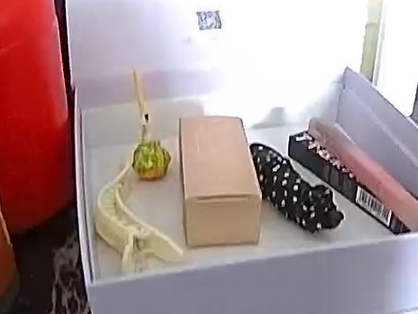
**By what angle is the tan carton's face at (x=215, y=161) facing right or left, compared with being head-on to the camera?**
3 degrees right

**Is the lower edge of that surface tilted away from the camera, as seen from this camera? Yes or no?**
No

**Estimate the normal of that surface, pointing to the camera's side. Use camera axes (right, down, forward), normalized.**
x=0.02, y=-0.85, z=-0.53

